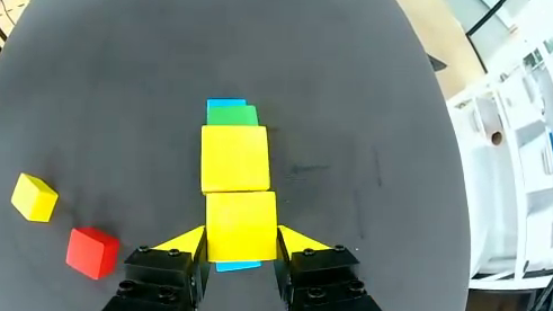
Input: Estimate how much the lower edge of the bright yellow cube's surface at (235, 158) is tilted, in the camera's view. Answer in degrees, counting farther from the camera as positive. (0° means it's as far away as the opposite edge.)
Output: -14
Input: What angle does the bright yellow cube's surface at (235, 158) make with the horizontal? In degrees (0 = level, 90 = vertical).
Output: 2°
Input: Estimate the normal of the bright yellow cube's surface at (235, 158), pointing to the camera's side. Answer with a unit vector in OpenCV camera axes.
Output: x=0.21, y=-0.25, z=-0.94
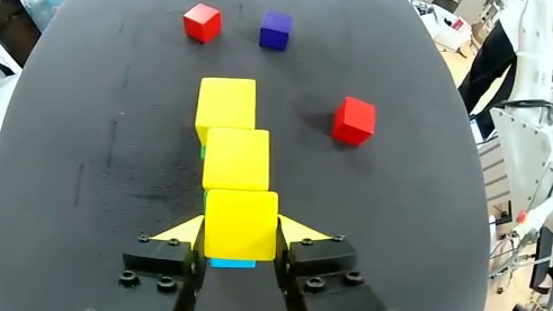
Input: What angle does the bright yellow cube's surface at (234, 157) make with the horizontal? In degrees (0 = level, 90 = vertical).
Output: 1°
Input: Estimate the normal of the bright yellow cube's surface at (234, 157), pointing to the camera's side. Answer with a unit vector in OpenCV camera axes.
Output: x=0.17, y=-0.30, z=-0.94
